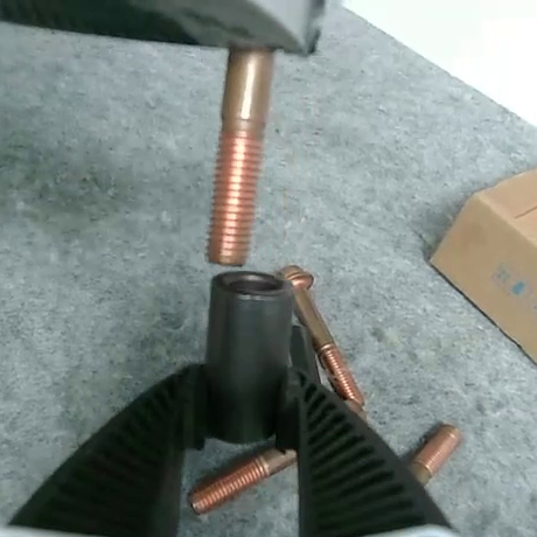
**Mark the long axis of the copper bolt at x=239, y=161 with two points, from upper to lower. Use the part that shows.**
x=251, y=47 and x=227, y=265

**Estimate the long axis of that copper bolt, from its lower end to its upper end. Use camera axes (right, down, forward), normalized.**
(0.12, -0.97, -0.20)

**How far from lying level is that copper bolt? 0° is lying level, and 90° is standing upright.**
55 deg

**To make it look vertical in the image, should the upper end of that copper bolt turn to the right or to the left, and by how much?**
Turn it 6 deg to the left

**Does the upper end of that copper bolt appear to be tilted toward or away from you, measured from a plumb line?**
Away from me

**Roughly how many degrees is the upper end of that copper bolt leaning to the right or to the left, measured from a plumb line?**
5 deg to the left

